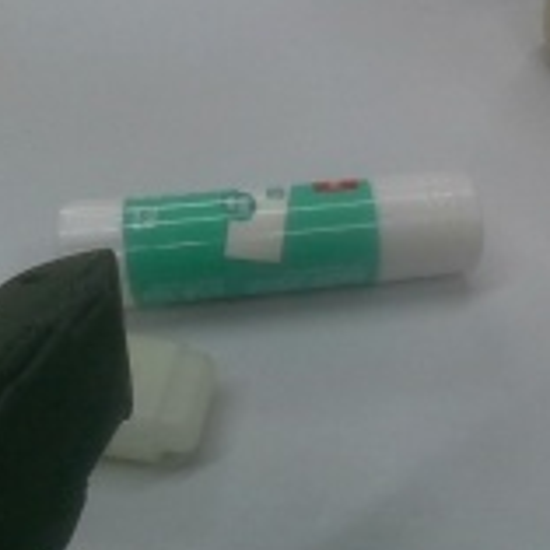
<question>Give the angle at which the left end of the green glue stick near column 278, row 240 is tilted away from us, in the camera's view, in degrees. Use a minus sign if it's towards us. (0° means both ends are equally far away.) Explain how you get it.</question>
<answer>Ends: left column 62, row 255; right column 481, row 225
Axis, right to left (right, down, forward): x=-1.00, y=0.08, z=-0.04
Result: -3</answer>
